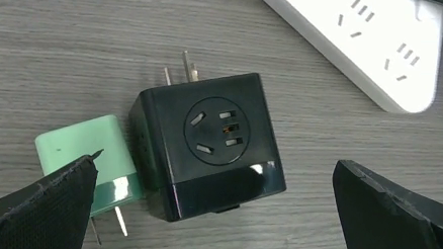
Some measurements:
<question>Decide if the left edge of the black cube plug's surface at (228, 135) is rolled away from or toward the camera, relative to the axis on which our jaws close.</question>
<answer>Toward the camera</answer>
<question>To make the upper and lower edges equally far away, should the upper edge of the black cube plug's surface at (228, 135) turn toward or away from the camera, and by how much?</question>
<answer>Turn it 8 degrees toward the camera</answer>
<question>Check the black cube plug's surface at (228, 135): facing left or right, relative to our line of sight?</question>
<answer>Right</answer>
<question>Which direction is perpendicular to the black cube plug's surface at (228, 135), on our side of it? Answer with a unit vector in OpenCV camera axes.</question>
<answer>[0.30, -0.16, -0.94]</answer>
